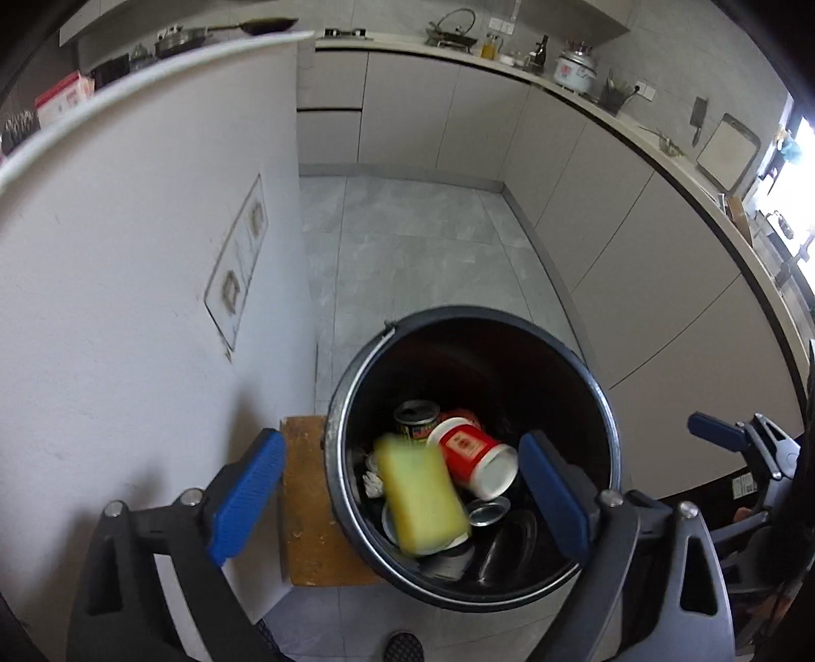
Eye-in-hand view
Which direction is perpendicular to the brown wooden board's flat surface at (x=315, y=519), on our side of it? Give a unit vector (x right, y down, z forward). x=0.18, y=-0.56, z=-0.81
